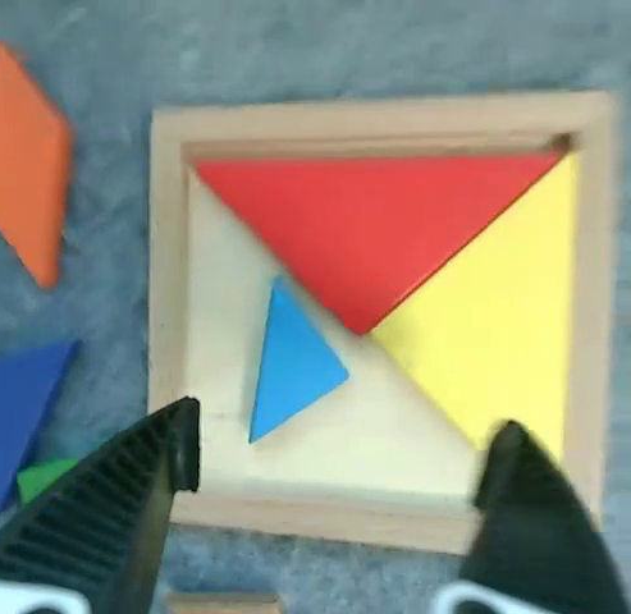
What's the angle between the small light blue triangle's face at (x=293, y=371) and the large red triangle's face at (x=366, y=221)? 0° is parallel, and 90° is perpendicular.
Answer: 1 deg
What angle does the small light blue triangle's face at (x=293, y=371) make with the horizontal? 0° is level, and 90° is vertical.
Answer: 2 deg
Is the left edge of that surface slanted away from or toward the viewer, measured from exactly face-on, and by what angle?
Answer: 6 deg away
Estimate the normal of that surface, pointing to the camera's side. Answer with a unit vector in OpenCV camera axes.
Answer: (-0.06, 0.01, -1.00)
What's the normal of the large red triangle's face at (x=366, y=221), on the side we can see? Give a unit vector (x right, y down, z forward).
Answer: (-0.07, 0.02, -1.00)
